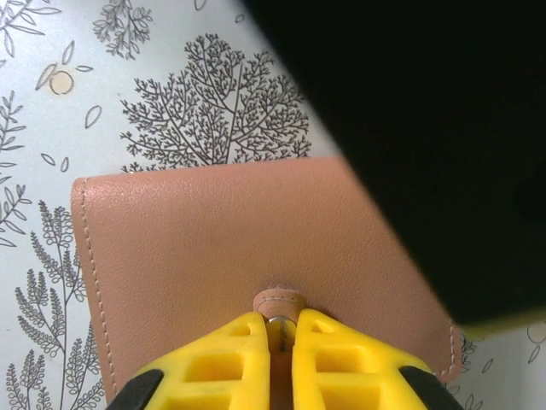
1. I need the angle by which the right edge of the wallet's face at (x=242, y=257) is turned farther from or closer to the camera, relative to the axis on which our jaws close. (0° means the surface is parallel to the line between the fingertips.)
1 degree closer
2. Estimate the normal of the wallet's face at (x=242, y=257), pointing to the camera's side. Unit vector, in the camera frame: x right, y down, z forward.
x=-0.02, y=0.04, z=-1.00
